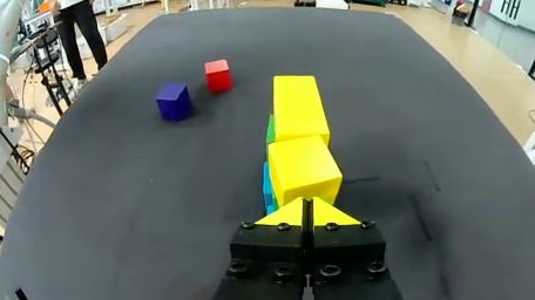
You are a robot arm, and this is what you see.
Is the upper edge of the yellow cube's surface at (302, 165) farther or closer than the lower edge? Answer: farther
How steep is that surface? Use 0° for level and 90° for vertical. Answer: 10 degrees
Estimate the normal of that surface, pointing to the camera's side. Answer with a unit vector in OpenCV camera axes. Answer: [-0.03, -0.79, -0.62]
